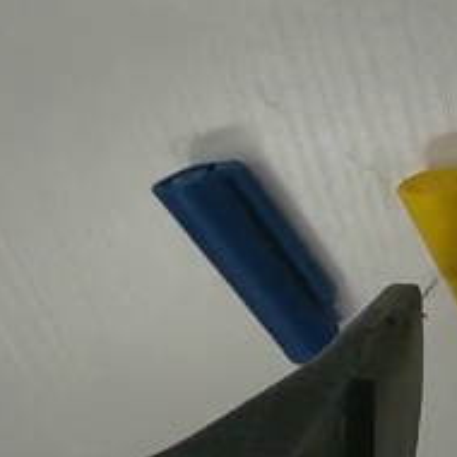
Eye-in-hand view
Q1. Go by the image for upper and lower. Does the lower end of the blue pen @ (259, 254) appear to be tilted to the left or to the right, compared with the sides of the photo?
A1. to the right

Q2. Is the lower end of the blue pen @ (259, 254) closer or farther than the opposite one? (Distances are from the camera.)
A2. farther

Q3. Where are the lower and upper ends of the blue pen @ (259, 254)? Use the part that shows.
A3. (327, 345) and (190, 160)

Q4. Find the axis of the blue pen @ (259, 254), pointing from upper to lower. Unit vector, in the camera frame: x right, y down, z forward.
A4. (0.56, 0.79, 0.25)

